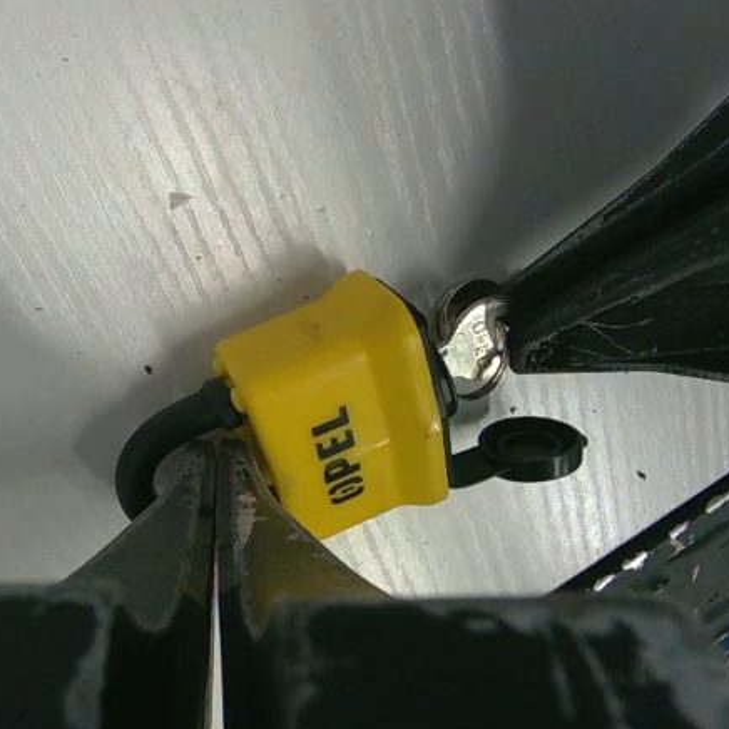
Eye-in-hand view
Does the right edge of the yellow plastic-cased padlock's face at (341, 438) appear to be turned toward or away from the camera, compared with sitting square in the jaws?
away
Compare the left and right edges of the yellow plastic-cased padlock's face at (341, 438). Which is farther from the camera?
right
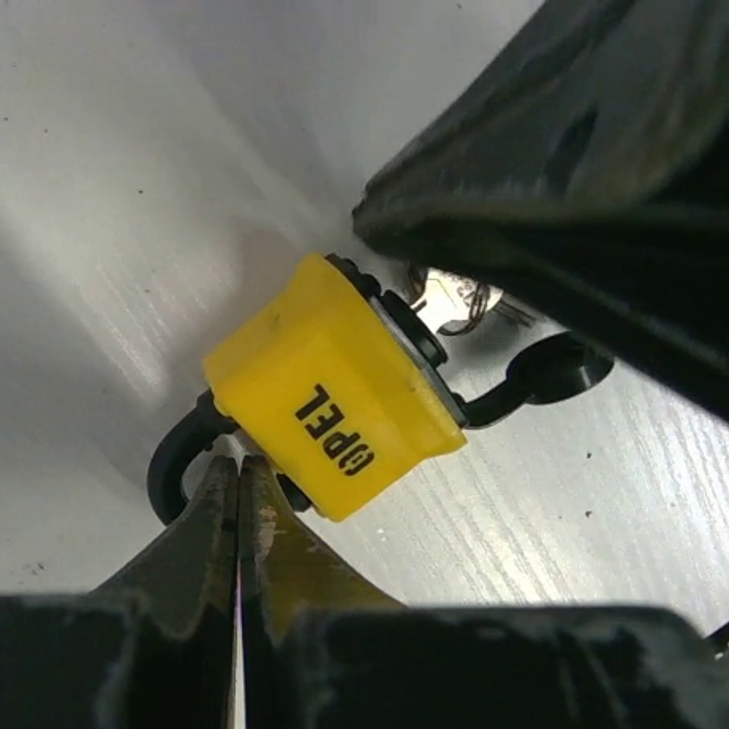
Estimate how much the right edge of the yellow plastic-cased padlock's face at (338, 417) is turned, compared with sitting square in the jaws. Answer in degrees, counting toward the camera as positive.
-3
